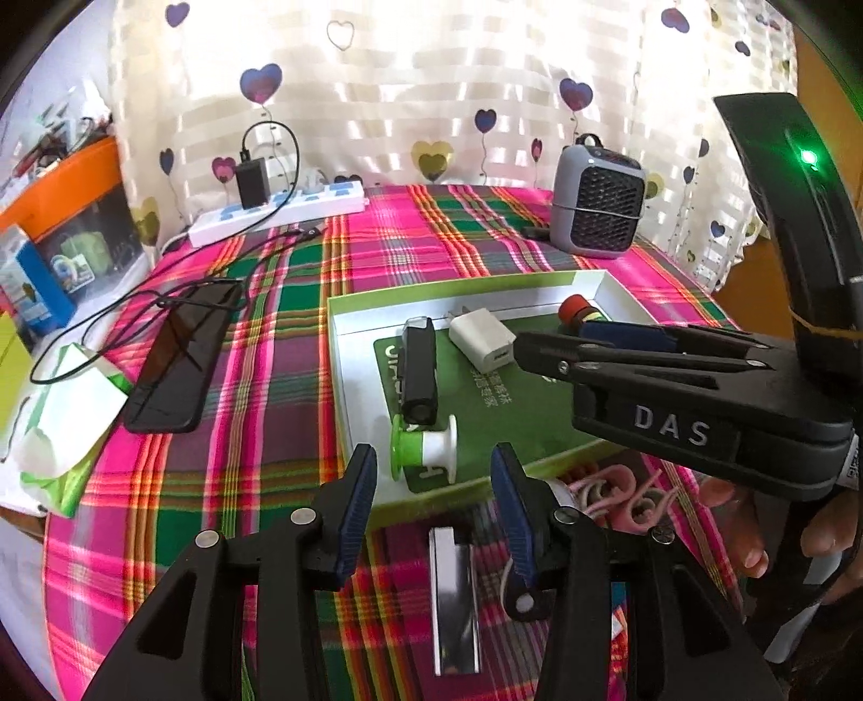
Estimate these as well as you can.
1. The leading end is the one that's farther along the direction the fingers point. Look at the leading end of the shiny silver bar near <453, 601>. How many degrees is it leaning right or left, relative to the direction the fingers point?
Left by 3°
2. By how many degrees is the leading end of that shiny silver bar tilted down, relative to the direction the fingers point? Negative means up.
-34
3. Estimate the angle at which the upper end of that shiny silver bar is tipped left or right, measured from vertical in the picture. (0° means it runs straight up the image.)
Left by 4°
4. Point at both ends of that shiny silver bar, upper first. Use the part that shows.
<448, 525> and <458, 676>
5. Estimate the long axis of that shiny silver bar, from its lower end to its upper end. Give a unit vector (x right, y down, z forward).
(-0.05, -0.73, 0.68)
